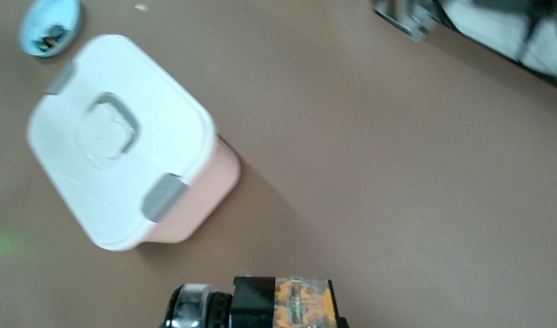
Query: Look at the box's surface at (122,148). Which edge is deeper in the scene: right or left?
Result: left
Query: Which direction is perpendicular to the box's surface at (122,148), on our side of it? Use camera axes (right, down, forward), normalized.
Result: [-0.34, -0.32, -0.89]
